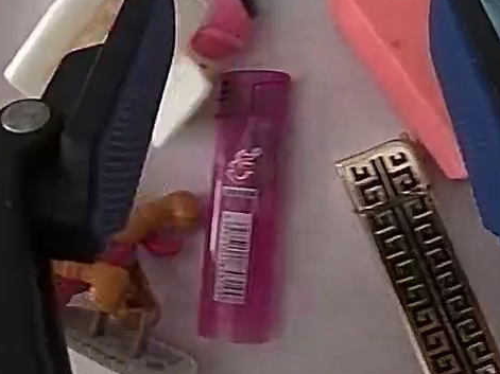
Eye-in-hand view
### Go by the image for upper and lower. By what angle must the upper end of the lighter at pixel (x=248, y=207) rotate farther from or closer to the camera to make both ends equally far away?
0 degrees.

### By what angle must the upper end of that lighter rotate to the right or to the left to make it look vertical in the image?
Turn it 5 degrees left.

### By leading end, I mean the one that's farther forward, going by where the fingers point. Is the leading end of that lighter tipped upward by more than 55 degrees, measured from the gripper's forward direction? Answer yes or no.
No.

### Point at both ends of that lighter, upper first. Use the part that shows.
(x=261, y=68) and (x=236, y=343)

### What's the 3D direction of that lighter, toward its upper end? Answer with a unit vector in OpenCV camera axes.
[0.09, -1.00, 0.03]

